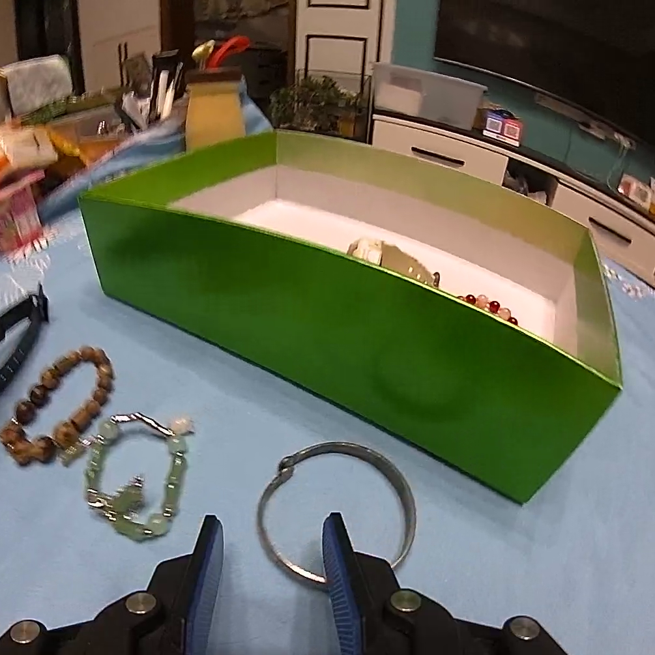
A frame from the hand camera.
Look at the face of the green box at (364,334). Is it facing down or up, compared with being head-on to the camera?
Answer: down
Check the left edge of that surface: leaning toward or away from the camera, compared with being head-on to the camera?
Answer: away
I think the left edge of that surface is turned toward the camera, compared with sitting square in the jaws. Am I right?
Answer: no
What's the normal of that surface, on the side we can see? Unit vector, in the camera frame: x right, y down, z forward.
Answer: x=-0.49, y=0.50, z=-0.71
